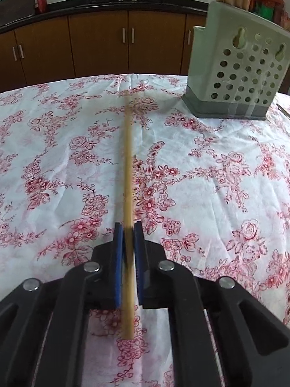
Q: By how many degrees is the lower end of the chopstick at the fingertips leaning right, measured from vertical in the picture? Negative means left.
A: 0
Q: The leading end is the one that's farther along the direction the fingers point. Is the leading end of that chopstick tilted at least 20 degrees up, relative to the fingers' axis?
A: yes
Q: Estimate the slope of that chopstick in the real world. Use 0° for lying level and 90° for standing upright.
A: 1 degree
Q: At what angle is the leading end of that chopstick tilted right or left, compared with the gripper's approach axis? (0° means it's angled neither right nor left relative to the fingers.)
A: 0 degrees
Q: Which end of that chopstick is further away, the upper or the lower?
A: upper
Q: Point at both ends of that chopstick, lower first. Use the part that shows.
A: <128, 339> and <128, 94>
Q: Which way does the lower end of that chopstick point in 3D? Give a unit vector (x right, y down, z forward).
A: x=0.05, y=0.81, z=-0.58
